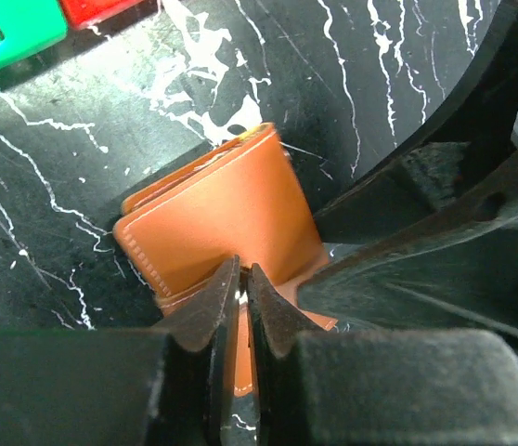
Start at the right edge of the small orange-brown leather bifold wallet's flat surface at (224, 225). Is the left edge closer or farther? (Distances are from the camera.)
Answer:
Closer
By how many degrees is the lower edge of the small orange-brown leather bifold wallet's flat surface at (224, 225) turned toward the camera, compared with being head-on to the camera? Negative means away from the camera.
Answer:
-13
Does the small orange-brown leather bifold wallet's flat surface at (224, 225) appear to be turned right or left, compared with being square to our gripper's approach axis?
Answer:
Right
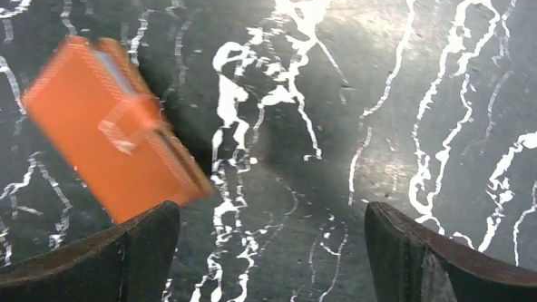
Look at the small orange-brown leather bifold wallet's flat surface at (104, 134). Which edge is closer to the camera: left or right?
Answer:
Right
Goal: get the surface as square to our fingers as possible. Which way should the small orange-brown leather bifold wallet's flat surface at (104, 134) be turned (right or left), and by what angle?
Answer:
Turn it right by 19 deg
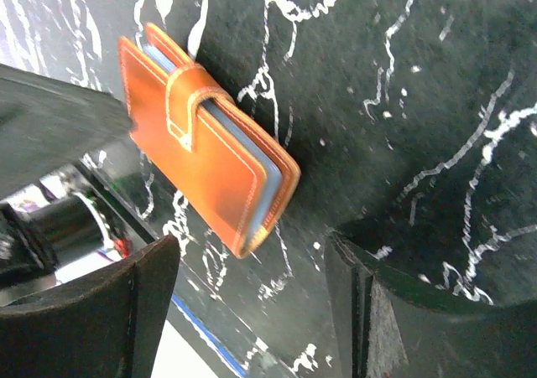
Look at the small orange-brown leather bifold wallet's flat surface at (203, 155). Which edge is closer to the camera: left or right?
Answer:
Right
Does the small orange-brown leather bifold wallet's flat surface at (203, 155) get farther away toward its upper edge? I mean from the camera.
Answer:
No
